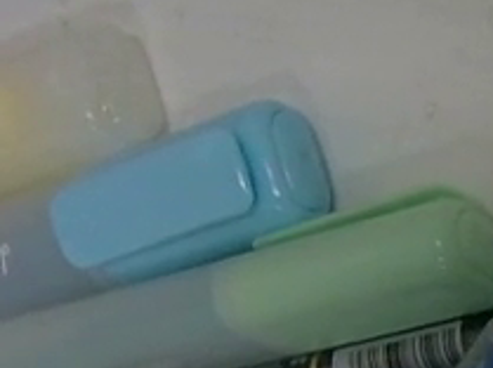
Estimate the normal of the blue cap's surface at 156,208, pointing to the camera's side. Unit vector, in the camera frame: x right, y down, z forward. [-0.66, 0.02, -0.75]
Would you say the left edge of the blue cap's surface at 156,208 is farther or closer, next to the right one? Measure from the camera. farther
